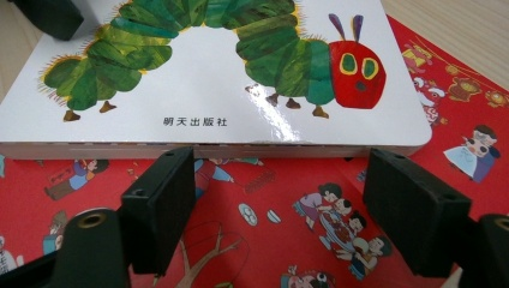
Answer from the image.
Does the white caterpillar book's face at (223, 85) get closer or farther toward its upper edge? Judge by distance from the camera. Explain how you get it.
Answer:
Normal (right, down, forward): [0.03, -0.49, -0.87]
Result: Farther
